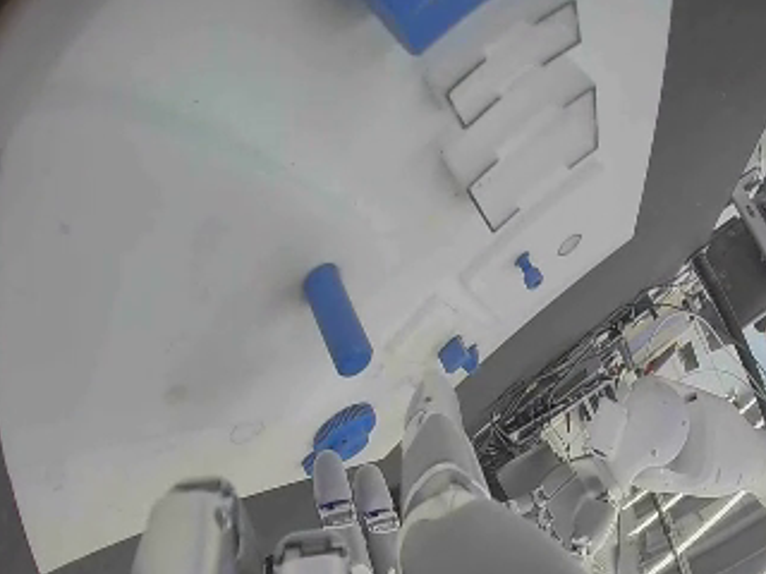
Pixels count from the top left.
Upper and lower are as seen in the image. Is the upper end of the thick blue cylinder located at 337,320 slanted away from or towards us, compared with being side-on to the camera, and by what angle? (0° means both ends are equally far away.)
41 degrees away.

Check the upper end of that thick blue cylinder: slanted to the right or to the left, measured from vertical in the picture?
Left.

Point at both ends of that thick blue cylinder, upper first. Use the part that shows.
314,269 and 360,371

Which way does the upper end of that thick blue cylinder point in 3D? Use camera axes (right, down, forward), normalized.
(-0.43, -0.64, 0.64)

